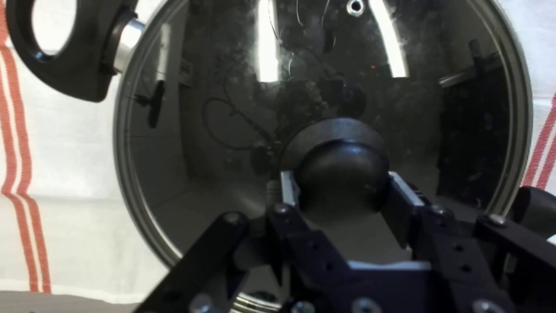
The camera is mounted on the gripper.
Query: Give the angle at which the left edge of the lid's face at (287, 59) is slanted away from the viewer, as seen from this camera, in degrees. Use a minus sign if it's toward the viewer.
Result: -2
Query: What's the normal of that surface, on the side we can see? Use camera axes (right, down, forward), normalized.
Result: x=0.01, y=0.25, z=-0.97
